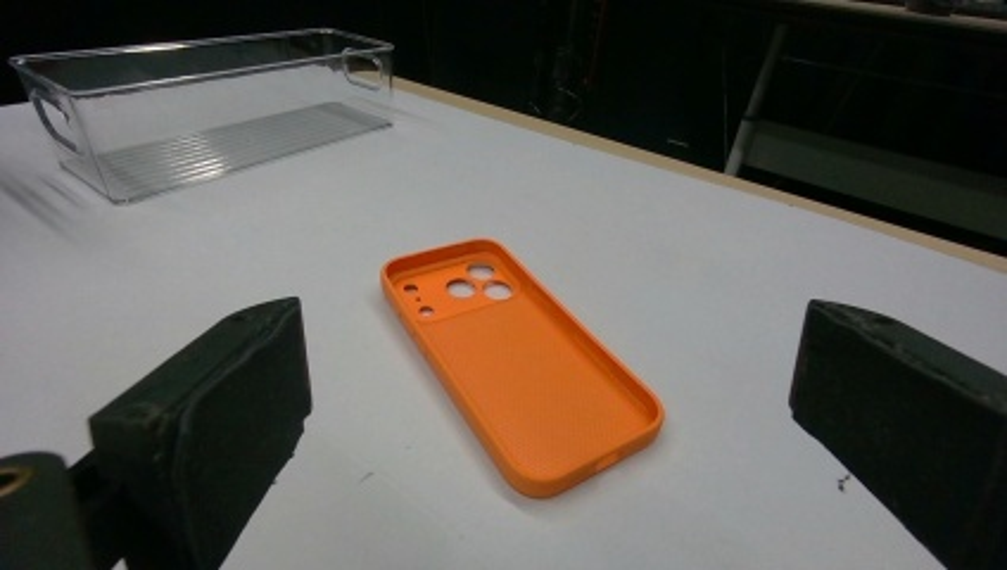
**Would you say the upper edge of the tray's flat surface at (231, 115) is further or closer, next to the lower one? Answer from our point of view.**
Closer

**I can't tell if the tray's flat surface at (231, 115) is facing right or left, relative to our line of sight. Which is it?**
Right

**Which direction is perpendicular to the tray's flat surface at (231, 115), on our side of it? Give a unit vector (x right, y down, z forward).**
x=0.81, y=0.45, z=-0.38

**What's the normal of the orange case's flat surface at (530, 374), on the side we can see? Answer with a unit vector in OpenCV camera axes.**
x=0.08, y=-0.80, z=-0.60

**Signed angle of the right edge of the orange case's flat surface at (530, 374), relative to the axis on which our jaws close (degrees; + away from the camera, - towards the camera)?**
4

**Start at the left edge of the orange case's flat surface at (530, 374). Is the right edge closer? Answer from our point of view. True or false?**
False

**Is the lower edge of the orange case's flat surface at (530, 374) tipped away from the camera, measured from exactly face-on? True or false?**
False

